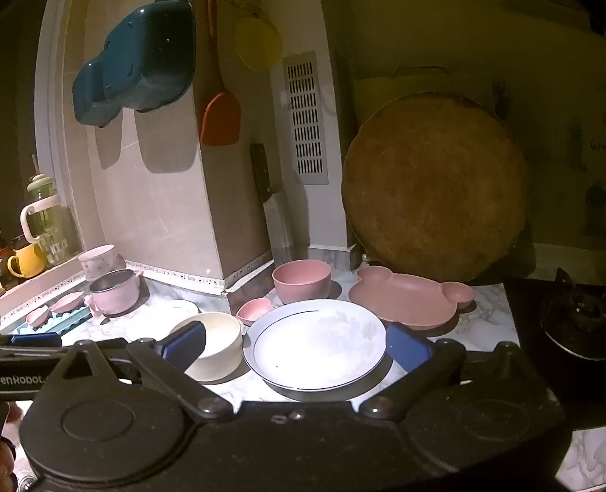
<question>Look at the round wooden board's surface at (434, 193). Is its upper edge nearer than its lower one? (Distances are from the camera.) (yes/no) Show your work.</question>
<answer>Normal (right, down, forward): x=-0.45, y=0.39, z=-0.80
Result: Yes</answer>
